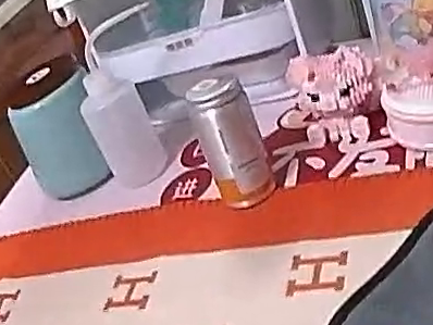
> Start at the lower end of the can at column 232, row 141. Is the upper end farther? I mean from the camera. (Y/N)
N
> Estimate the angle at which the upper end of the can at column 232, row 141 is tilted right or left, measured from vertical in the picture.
Left by 18 deg
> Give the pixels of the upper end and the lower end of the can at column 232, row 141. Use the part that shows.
column 211, row 76 and column 254, row 205
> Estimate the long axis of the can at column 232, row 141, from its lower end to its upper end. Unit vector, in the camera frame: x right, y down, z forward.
[-0.32, -0.86, -0.39]
